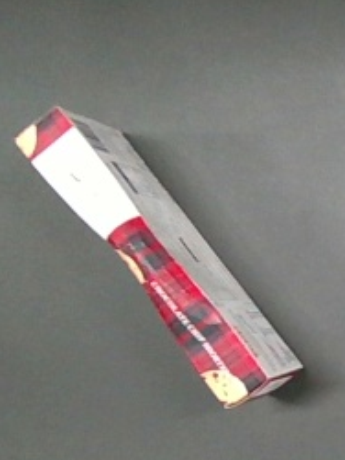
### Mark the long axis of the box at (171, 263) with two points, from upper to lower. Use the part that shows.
(54, 109) and (270, 393)

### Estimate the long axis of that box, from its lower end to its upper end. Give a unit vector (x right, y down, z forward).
x=-0.53, y=-0.79, z=0.32

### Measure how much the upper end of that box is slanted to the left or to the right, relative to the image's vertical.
37° left

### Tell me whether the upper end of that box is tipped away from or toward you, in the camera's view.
away

